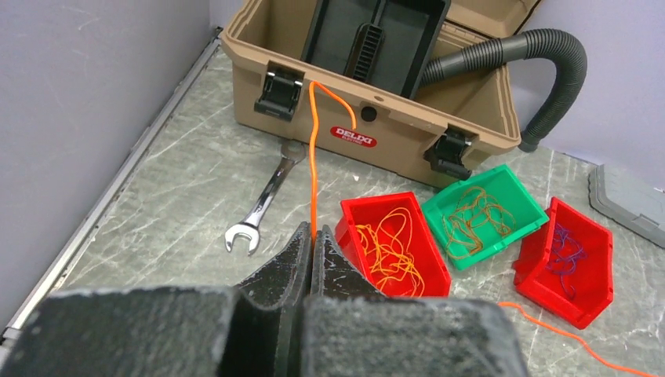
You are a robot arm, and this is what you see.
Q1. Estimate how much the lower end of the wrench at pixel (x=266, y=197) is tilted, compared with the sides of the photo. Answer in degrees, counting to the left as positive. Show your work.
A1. Ends: lower (x=233, y=254); upper (x=299, y=142)
Result: 31

